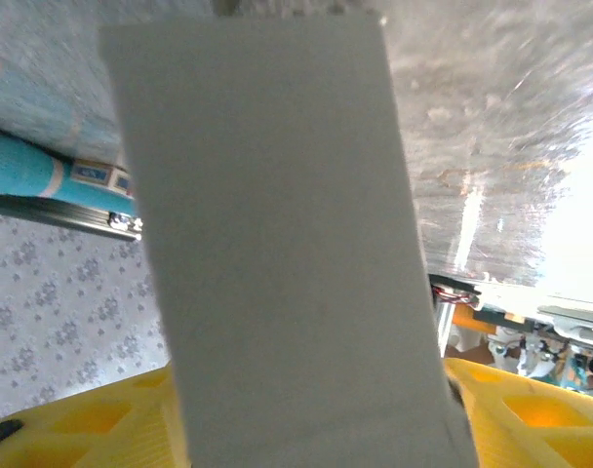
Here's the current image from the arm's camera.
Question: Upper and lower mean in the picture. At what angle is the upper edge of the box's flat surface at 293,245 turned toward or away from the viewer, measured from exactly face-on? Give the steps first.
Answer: Normal (right, down, forward): (0.08, 0.09, -0.99)
Result: Toward the viewer by 7 degrees

